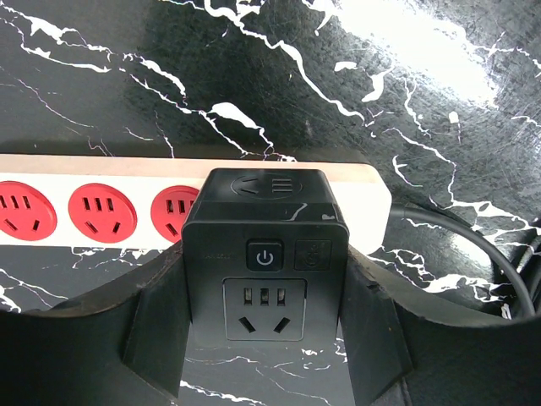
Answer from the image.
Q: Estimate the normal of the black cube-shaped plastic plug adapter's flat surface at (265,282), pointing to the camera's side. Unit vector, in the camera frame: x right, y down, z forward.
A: (0.00, 0.38, -0.93)
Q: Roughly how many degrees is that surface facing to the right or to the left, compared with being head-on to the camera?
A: To the left by 1°.
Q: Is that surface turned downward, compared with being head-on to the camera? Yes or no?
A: Yes.
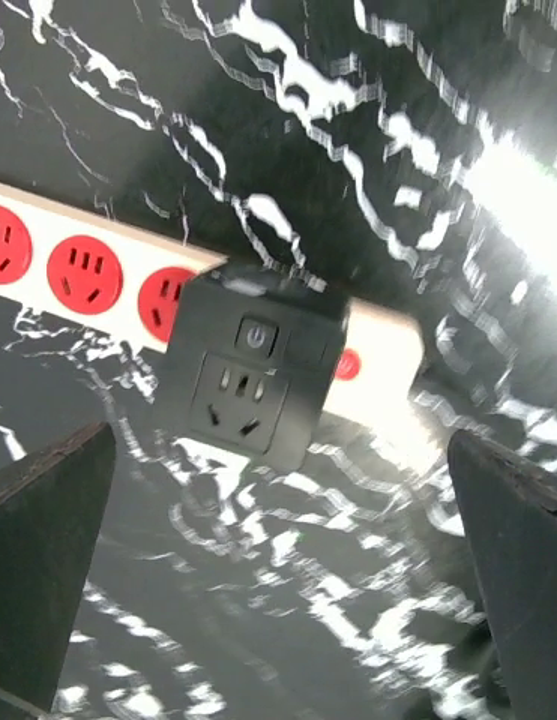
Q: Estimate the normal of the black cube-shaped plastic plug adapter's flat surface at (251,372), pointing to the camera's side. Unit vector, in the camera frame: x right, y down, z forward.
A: (-0.14, 0.25, -0.96)
